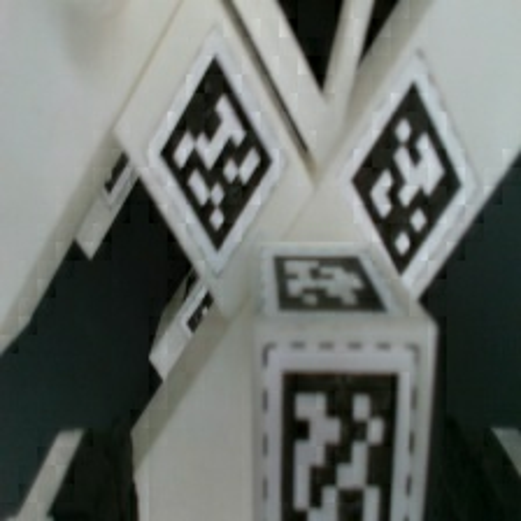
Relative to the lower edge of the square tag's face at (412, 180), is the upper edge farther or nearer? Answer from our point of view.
Nearer.

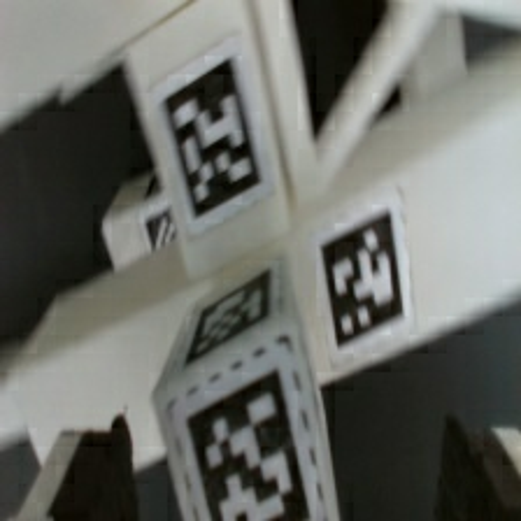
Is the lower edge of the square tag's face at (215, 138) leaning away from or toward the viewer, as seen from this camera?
Away.

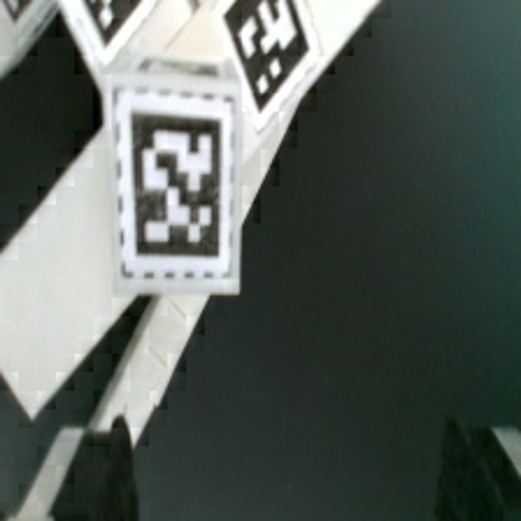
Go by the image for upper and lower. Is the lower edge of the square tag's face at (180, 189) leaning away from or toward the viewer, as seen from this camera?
Away.

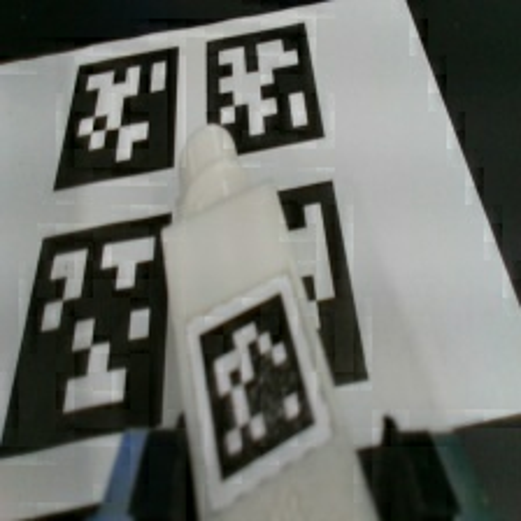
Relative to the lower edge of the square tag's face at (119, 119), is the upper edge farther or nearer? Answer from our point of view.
Farther.

